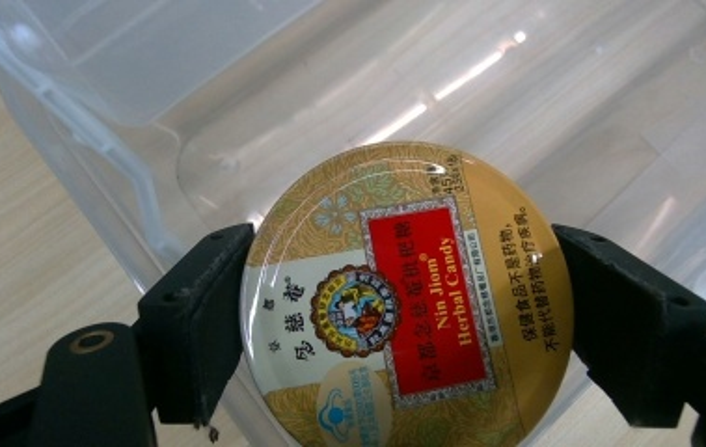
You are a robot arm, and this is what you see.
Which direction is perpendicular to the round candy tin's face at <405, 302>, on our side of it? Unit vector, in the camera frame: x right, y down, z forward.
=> (0.00, -0.11, -0.99)
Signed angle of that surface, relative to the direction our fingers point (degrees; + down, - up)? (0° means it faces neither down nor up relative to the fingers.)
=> -25
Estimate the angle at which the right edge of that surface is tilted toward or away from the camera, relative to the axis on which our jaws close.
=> 2° away
